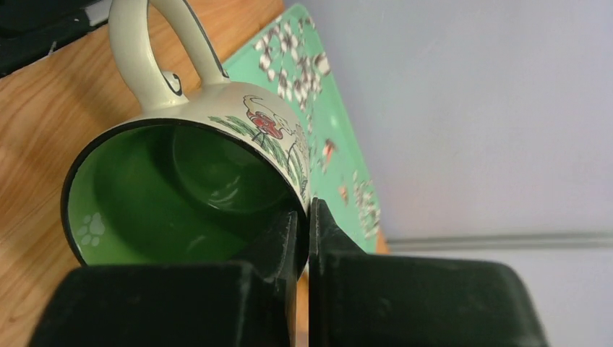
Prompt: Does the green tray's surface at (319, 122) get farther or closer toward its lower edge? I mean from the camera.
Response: Closer.

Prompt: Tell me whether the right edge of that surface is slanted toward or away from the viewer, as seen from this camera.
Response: Away.

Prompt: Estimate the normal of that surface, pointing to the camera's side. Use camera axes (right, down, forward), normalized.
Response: [0.89, -0.13, -0.45]

